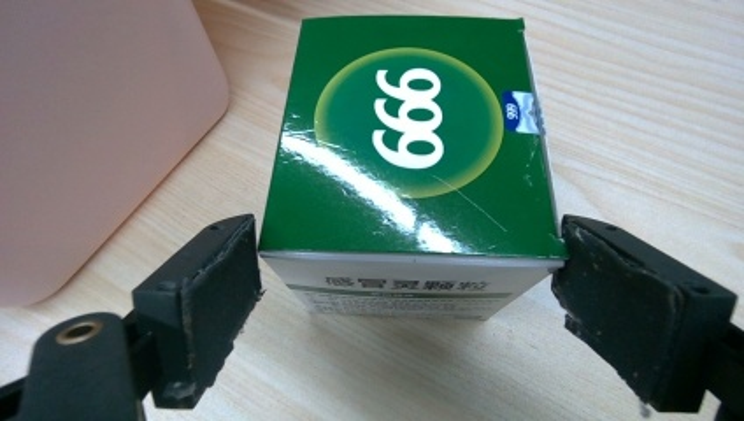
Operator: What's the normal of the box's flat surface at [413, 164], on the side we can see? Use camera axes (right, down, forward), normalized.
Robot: (-0.04, -0.41, -0.91)
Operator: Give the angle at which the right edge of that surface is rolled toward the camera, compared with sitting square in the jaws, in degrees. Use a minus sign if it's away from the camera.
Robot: 3
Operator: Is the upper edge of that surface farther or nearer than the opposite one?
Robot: Farther
